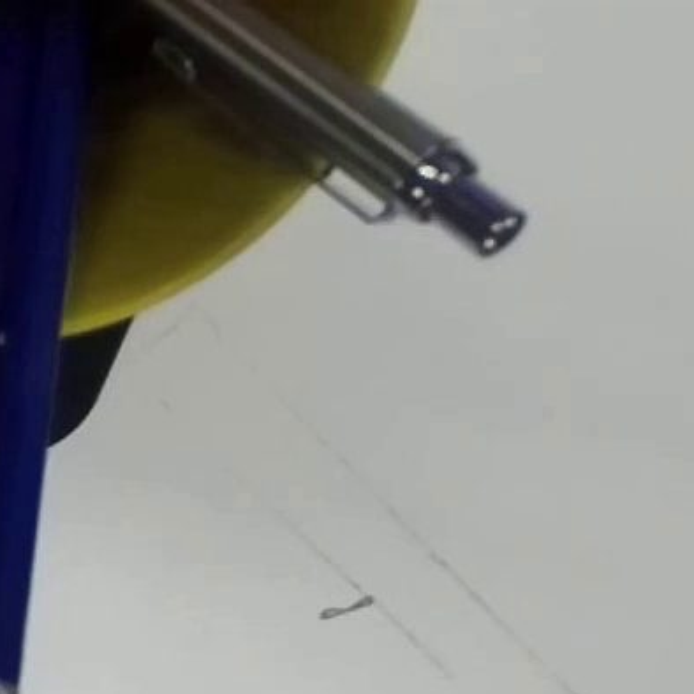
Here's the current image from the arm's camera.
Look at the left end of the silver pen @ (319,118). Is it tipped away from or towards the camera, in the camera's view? away from the camera
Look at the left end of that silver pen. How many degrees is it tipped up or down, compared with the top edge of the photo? up by 28°
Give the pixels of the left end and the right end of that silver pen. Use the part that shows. (129,18) and (524,225)
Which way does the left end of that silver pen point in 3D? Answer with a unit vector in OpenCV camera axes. (-0.76, -0.56, 0.34)
